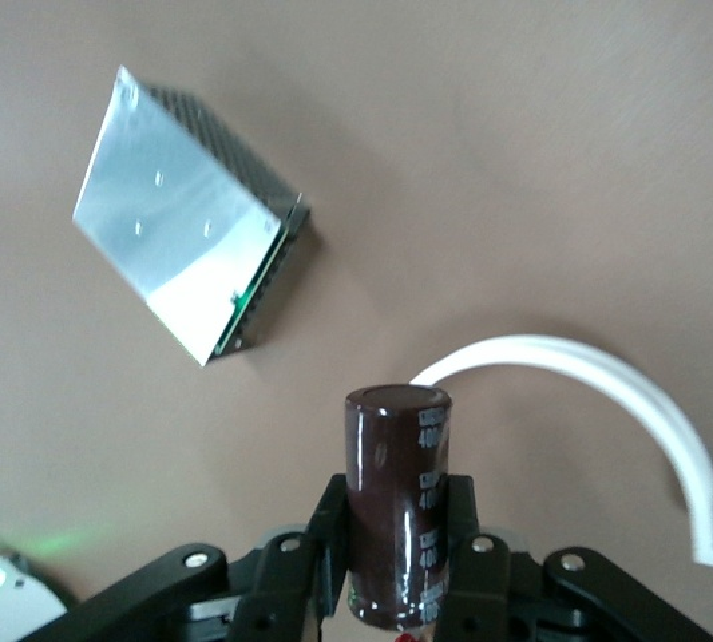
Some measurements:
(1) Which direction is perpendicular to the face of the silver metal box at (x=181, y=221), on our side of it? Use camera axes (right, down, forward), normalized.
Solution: [-0.53, 0.19, -0.83]
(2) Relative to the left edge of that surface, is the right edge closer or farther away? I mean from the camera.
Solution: Closer
